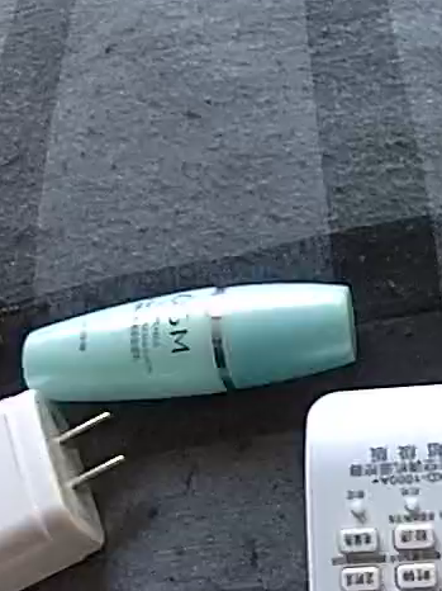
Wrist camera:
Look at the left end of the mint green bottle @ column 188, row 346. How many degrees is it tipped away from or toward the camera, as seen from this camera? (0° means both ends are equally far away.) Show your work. Ends: left column 21, row 371; right column 356, row 324
Axis, right to left (right, down, forward): (-0.97, 0.13, 0.21)
Result: 15° away from the camera
